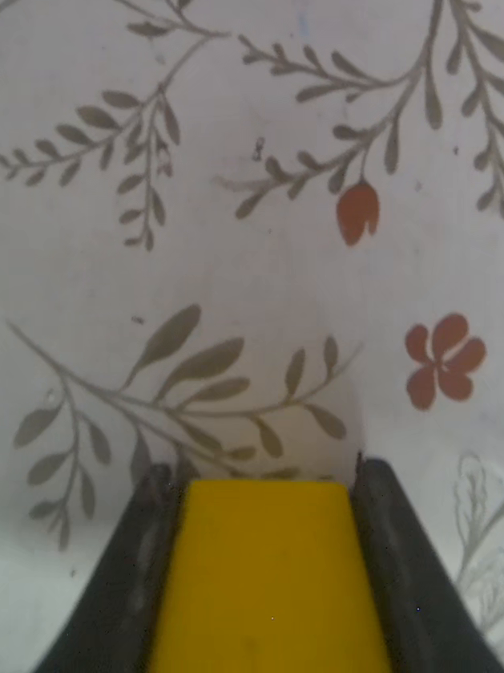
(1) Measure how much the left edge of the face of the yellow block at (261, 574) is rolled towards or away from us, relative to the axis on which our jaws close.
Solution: 1 deg towards
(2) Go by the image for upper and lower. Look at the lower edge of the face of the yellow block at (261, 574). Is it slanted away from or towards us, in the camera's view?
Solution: towards
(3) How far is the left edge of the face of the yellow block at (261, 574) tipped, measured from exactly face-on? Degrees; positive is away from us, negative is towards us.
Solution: -1
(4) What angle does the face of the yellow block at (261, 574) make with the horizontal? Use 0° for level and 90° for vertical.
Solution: 80 deg
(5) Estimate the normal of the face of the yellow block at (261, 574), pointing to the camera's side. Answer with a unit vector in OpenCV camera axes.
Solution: (0.01, -0.87, -0.50)
